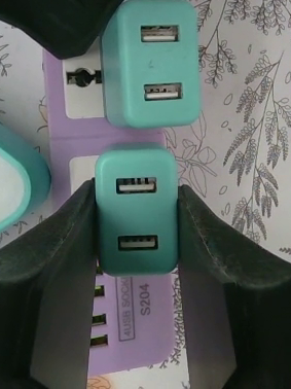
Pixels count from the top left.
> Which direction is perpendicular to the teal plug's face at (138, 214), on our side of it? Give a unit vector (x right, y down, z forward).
x=0.11, y=0.18, z=-0.98
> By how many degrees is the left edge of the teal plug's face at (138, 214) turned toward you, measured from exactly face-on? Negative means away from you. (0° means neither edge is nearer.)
6
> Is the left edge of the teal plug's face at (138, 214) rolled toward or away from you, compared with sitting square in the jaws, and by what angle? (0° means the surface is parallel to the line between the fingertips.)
Toward by 6°.
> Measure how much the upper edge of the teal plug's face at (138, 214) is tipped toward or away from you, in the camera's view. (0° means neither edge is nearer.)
Toward by 13°.
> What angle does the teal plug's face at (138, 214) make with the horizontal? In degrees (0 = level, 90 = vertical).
6°.
